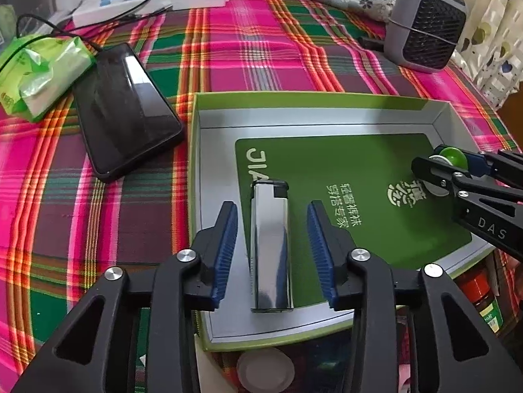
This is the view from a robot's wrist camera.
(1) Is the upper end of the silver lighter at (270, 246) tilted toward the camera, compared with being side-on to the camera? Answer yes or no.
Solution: no
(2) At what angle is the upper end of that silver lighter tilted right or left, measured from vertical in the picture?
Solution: 3 degrees left
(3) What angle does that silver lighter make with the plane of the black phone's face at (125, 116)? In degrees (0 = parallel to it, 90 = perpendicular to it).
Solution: 1 degree
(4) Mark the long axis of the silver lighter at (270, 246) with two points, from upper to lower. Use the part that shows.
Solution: (266, 179) and (274, 311)
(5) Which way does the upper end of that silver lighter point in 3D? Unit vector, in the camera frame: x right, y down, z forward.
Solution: (-0.04, -0.91, 0.41)
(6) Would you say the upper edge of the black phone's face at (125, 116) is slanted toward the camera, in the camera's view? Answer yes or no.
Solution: no
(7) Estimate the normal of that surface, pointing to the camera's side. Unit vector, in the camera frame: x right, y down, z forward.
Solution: (0.11, -0.40, -0.91)
